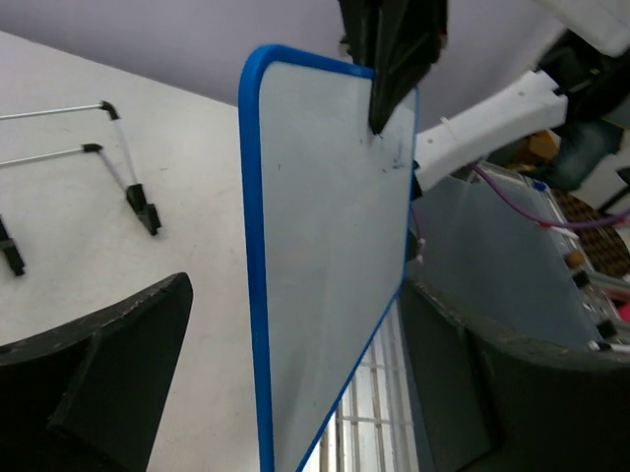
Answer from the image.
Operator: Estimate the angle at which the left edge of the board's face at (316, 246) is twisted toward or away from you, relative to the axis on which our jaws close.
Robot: 65 deg toward me
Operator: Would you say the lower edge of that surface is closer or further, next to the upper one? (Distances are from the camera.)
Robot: further
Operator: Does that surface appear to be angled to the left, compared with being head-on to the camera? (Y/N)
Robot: N
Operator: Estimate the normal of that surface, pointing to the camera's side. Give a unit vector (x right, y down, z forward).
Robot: (0.91, 0.13, -0.39)
